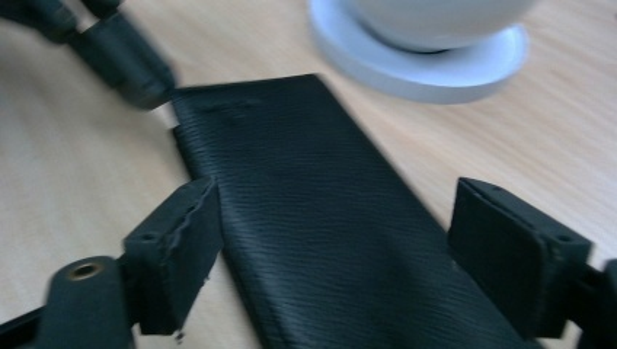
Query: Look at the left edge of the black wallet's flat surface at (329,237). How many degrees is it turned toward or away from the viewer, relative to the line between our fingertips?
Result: toward the viewer by 6 degrees
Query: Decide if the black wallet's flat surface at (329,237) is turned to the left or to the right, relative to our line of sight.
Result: to the right
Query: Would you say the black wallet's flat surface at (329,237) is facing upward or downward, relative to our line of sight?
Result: upward
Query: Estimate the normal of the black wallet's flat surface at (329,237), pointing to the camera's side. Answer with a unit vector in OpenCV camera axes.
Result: x=0.12, y=-0.53, z=-0.84
